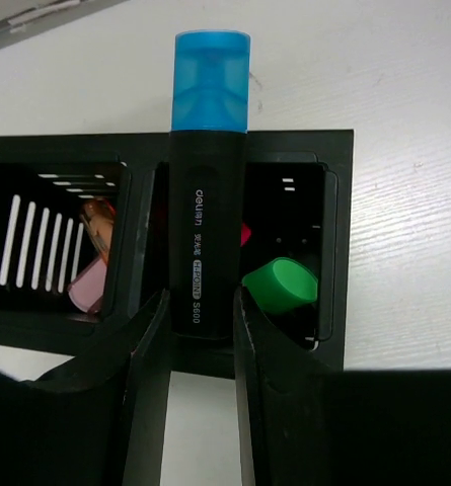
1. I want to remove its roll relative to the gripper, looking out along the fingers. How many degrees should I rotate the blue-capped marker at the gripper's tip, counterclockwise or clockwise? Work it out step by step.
Ends: upper column 212, row 30; lower column 206, row 338
Axis, lower to upper (right, down, forward): (0.02, -0.99, -0.11)
Fingers: (-0.02, -0.76, 0.65)
Result: Turn it counterclockwise by 3°.
